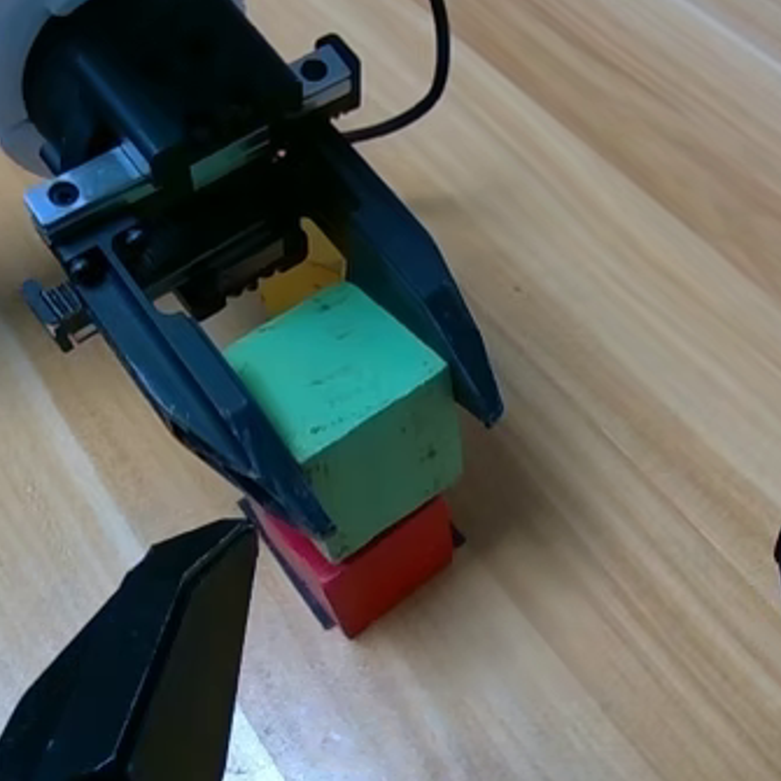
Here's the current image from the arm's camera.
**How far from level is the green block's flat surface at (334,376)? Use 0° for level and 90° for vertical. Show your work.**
Normal (right, down, forward): [-0.13, -0.65, -0.75]
Up: [-0.11, -0.60, -0.79]
Result: 4 degrees

